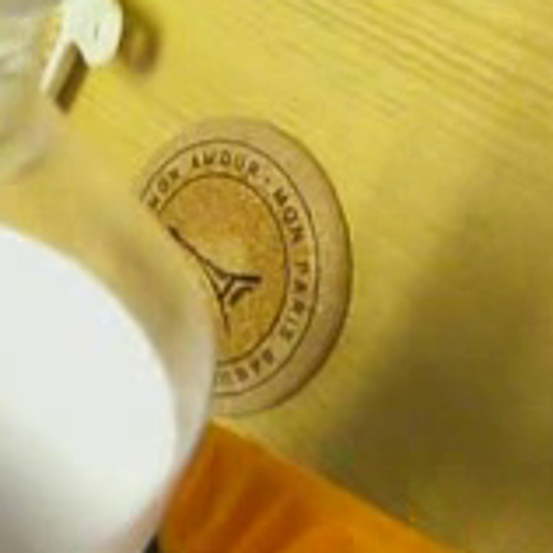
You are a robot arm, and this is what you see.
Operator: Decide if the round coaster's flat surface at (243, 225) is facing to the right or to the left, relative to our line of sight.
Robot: Left.
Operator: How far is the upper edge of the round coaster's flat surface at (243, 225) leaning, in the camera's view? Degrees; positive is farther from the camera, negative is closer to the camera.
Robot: 2
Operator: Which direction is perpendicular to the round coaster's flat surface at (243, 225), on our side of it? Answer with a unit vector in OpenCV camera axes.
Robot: [-0.69, 0.01, -0.72]
